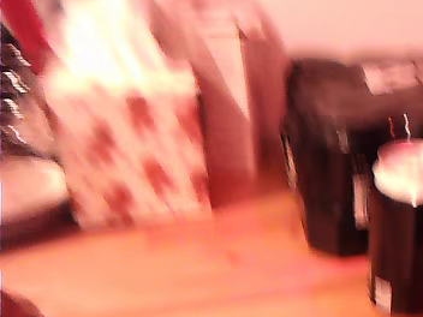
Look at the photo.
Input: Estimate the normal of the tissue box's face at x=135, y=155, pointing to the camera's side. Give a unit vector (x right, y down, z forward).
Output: (0.04, 0.33, -0.94)
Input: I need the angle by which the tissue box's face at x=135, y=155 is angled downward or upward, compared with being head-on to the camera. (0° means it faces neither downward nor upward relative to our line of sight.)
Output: 20° downward
